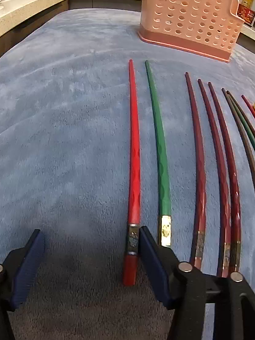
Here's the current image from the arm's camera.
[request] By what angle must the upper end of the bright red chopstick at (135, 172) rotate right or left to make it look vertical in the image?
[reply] 0 degrees
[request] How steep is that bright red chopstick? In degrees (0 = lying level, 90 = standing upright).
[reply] 0 degrees
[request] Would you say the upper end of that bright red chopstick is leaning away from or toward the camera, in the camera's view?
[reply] Away from the camera
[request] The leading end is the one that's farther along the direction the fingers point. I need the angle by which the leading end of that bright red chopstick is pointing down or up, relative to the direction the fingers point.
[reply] Up by 50 degrees
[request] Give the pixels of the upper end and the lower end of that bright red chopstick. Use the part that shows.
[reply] (130, 59) and (128, 286)
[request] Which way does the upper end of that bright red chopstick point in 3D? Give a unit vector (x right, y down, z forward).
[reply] (0.03, -0.87, 0.49)
